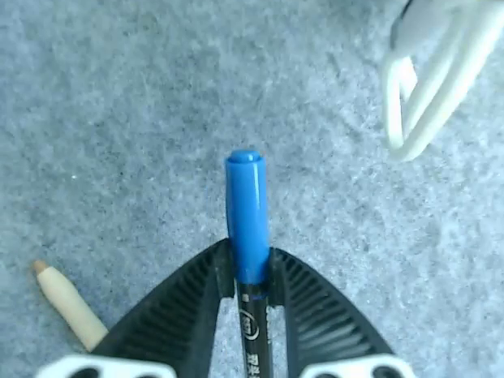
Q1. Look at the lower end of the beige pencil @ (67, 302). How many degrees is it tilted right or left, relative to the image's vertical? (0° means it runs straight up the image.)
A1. Right by 38°

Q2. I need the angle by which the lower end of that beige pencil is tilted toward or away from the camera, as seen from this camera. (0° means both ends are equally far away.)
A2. Toward the camera by 6°

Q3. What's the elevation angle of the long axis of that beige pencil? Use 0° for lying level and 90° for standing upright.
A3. 6°

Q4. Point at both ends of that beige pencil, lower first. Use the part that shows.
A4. (99, 343) and (35, 261)

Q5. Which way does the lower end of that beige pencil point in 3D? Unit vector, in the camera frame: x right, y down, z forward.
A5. (0.63, 0.78, -0.04)

